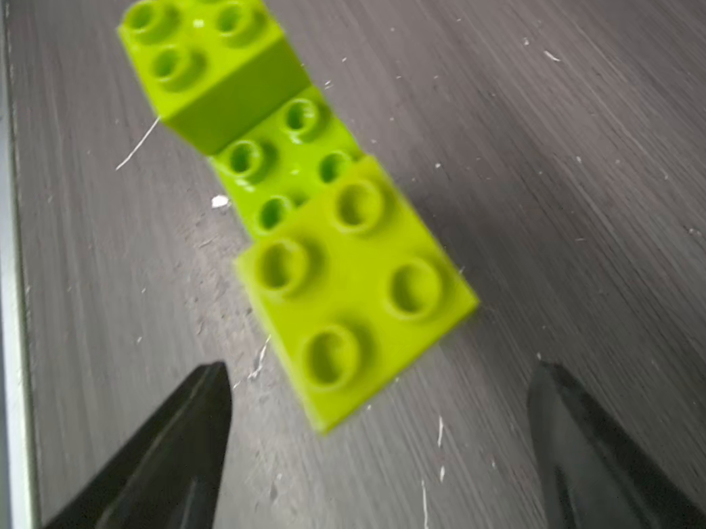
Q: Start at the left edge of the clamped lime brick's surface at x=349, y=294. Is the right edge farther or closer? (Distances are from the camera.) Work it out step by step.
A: Normal (right, down, forward): x=-0.16, y=-0.13, z=-0.98
Result: Closer.
